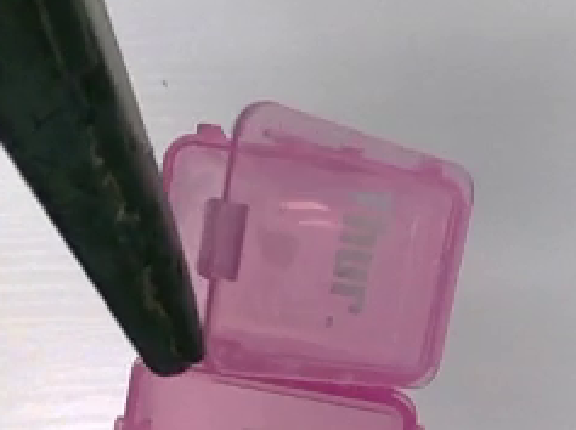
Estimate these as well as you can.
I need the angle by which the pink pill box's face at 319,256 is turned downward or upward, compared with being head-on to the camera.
Upward by 3°.
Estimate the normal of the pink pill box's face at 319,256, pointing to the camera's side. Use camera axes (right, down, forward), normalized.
x=-0.01, y=-0.09, z=-1.00
